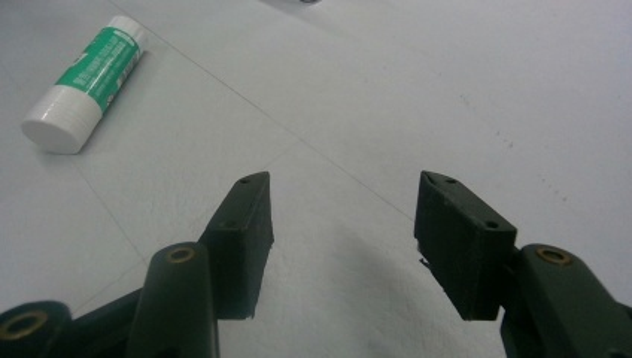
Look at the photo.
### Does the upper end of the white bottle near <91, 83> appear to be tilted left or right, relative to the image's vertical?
right

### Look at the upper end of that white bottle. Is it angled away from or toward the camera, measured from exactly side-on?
away from the camera

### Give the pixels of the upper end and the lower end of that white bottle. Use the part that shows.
<138, 23> and <40, 147>

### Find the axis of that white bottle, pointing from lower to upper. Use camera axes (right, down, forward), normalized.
(0.09, -0.81, 0.58)

